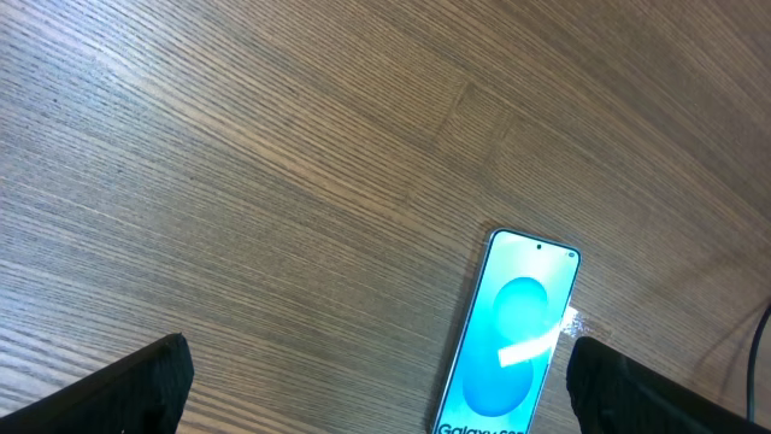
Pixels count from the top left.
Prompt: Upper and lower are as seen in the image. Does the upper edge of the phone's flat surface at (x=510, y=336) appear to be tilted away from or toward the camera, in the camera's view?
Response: toward

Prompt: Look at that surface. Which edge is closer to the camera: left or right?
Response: left

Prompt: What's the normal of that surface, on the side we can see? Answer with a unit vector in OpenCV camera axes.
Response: (0.23, 0.10, -0.97)

